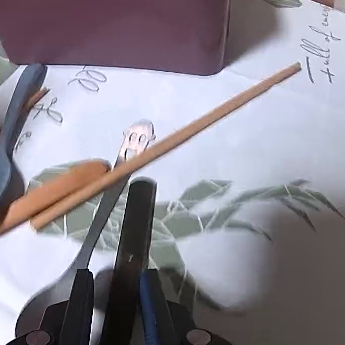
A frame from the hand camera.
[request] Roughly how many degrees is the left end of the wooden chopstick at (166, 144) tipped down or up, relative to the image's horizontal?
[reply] Down by 31 degrees
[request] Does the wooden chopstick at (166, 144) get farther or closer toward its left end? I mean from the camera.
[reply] Closer
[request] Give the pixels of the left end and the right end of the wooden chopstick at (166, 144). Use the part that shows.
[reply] (32, 227) and (300, 64)
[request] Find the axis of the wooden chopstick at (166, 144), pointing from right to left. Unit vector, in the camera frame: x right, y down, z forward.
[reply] x=-0.78, y=0.51, z=-0.37
